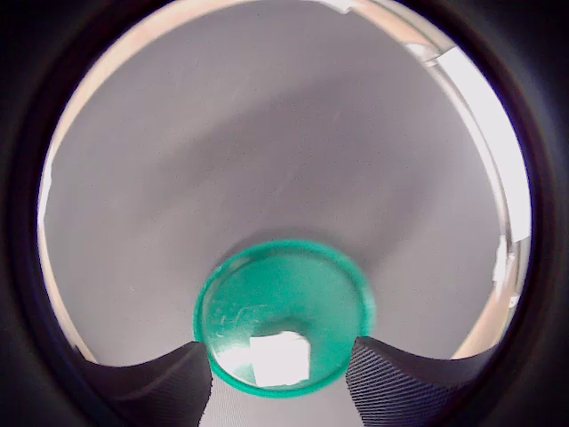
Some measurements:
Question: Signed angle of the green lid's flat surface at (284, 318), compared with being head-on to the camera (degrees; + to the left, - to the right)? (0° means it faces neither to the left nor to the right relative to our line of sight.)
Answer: -8

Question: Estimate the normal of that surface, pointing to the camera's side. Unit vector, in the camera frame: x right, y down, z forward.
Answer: x=0.14, y=-0.11, z=-0.98

